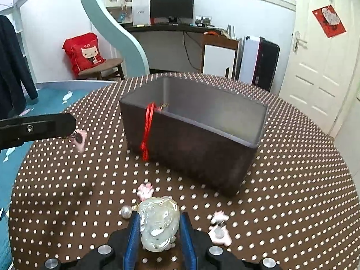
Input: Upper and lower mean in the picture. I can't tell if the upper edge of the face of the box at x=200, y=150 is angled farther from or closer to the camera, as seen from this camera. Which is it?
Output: closer
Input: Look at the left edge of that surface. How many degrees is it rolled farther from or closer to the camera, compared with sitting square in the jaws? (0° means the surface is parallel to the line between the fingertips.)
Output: 34 degrees farther
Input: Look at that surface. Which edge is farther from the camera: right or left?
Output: left
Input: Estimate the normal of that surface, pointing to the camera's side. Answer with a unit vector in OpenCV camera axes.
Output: (-0.49, 0.51, -0.71)
